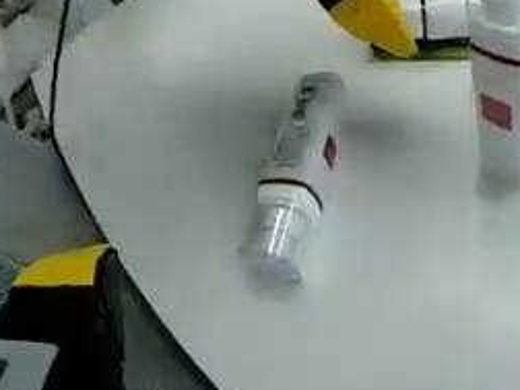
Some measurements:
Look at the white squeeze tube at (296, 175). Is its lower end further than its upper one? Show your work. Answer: Ends: lower (266, 278); upper (328, 71)
Axis, upper to lower (right, down, forward): x=-0.30, y=0.86, z=-0.42
Result: No.
